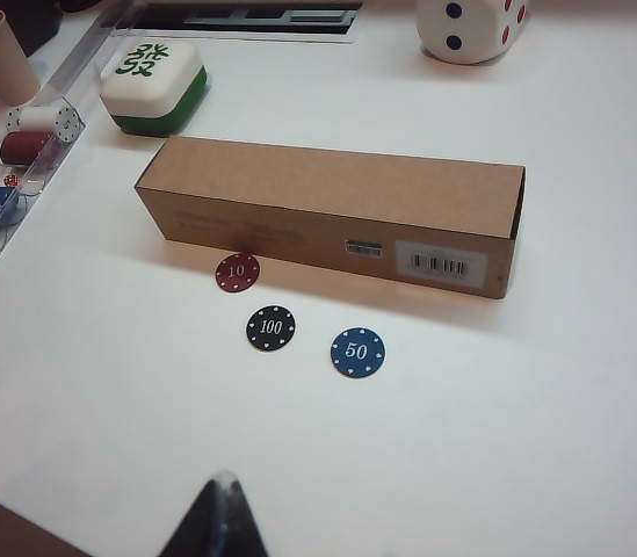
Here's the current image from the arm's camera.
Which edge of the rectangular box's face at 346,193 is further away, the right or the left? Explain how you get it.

Normal (right, down, forward): x=-0.17, y=-0.55, z=-0.82
Result: The left edge.

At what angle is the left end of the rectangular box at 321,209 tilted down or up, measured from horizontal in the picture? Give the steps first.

Ends: left 136,179; right 516,240
Result: Up by 9°.

